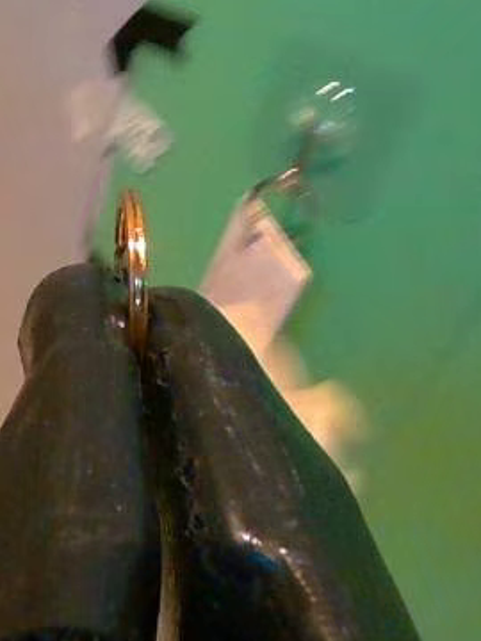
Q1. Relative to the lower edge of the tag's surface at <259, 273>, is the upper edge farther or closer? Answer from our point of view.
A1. closer

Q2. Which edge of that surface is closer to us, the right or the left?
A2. right

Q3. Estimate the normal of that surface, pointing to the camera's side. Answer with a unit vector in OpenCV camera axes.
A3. x=-0.61, y=0.26, z=-0.75

